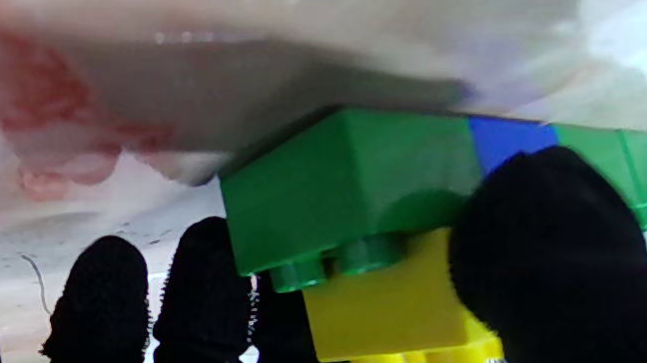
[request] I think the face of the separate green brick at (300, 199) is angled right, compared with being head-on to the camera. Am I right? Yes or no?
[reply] No
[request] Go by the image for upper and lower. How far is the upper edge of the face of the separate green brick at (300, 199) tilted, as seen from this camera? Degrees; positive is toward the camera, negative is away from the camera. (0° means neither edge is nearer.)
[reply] -4
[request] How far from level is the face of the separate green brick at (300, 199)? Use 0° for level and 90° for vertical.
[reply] 90°
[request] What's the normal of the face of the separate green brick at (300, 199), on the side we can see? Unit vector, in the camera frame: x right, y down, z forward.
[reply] (-0.59, -0.08, -0.80)
